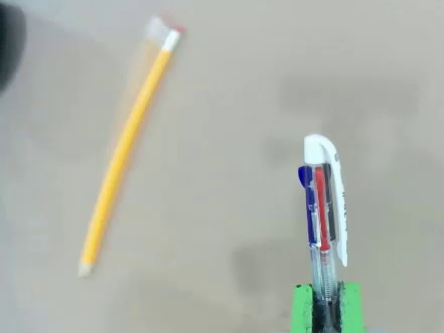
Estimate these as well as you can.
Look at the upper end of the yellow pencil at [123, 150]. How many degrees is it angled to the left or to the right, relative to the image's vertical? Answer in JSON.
{"direction": "right", "degrees": 20}
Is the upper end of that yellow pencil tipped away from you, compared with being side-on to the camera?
no
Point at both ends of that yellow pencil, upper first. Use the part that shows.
[177, 28] and [85, 277]
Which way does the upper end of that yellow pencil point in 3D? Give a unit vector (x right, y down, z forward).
(0.41, -0.89, -0.20)
